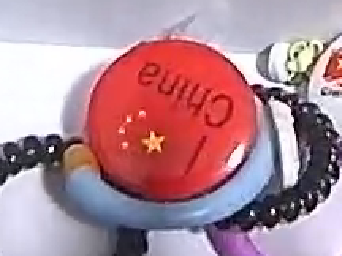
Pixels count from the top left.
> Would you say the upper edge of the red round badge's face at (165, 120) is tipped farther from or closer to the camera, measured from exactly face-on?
farther from the camera
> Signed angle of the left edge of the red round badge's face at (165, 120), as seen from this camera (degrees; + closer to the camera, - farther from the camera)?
-6
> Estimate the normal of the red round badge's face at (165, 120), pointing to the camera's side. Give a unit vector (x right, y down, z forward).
[-0.10, -0.25, -0.96]
